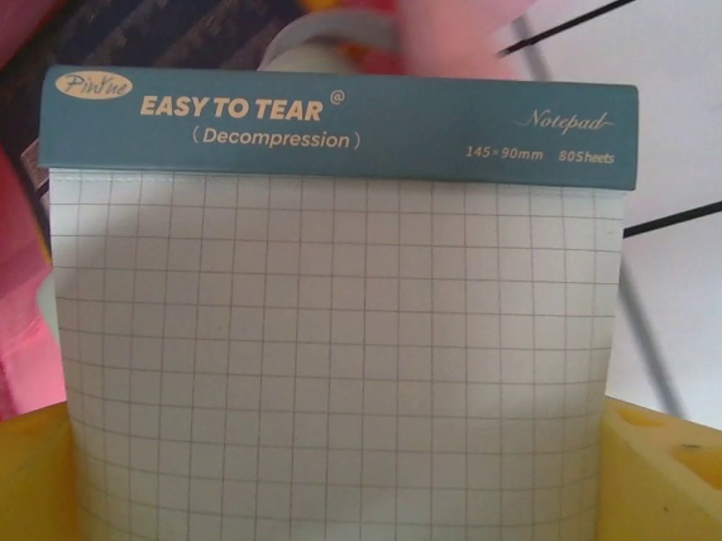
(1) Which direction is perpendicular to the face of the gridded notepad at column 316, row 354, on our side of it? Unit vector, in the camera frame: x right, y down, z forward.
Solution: (0.04, 0.03, -1.00)
